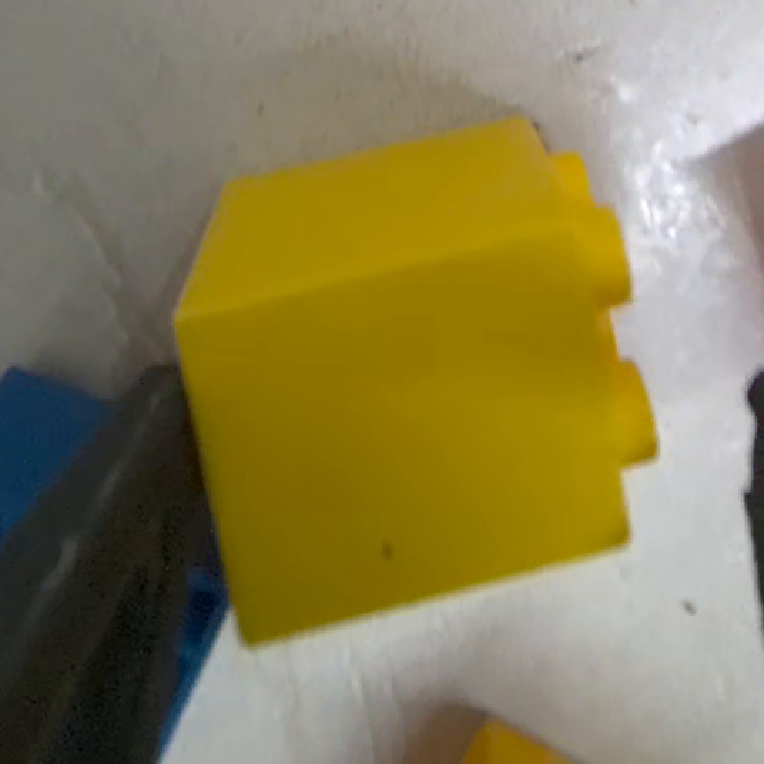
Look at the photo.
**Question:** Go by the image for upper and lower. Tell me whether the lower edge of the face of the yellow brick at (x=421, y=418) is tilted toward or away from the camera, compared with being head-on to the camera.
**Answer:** away from the camera

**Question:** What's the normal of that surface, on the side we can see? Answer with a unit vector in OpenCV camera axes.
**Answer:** [-0.04, 0.41, -0.91]

